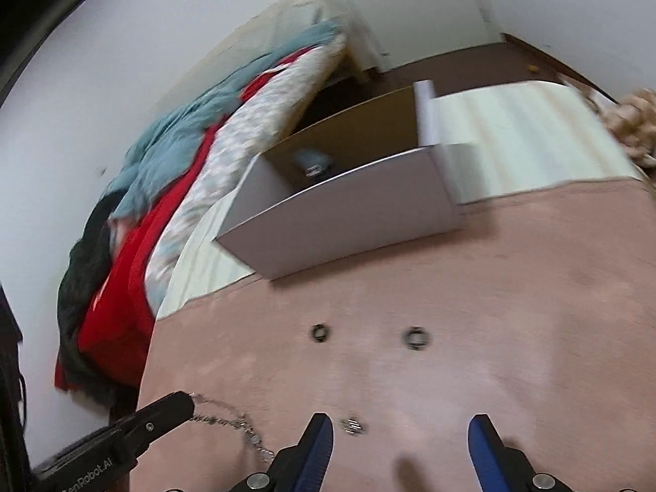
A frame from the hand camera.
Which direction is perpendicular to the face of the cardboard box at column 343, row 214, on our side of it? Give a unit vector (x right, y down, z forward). x=-0.13, y=0.77, z=-0.63
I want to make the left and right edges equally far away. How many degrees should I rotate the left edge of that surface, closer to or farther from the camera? Turn it 9 degrees closer to the camera
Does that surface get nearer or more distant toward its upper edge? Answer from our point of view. Nearer
